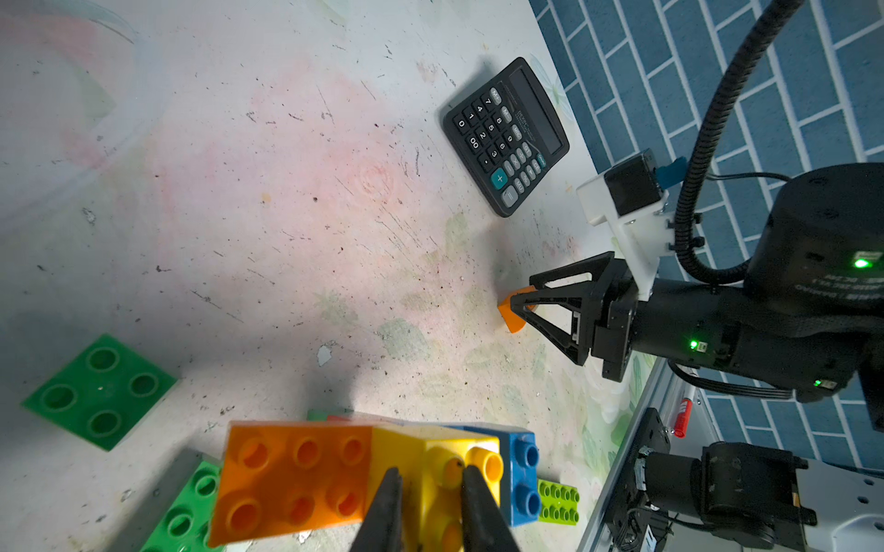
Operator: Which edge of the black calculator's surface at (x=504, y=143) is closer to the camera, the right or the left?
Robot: The left edge
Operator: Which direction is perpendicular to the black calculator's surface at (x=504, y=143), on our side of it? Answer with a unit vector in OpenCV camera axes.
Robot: x=0.53, y=-0.15, z=-0.84
